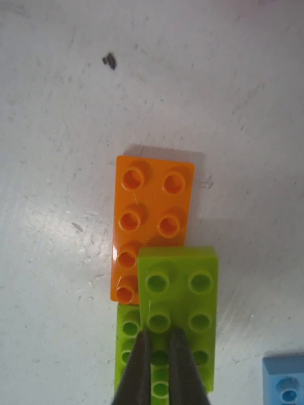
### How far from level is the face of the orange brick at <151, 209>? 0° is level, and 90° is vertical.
3 degrees.

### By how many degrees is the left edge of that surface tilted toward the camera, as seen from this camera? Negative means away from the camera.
4

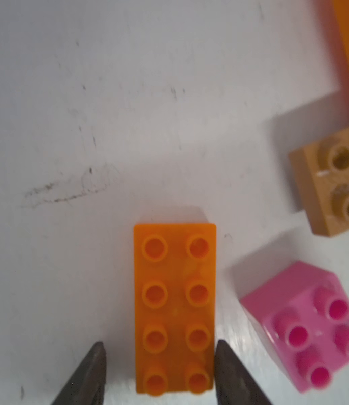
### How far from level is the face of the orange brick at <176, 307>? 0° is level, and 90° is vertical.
2 degrees.

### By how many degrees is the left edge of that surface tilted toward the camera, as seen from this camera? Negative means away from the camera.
7

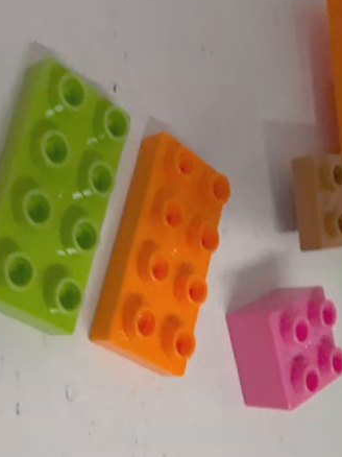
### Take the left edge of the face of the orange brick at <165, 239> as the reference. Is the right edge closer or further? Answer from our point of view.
Further.

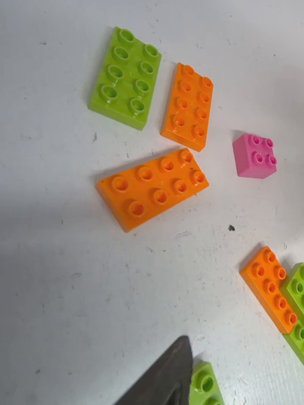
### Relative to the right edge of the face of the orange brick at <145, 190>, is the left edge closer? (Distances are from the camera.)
Yes.

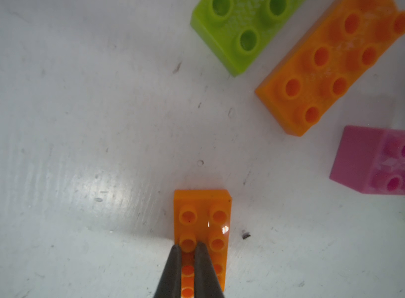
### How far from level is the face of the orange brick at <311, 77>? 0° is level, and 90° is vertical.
1 degree.

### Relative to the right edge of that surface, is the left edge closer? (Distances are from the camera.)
Yes.

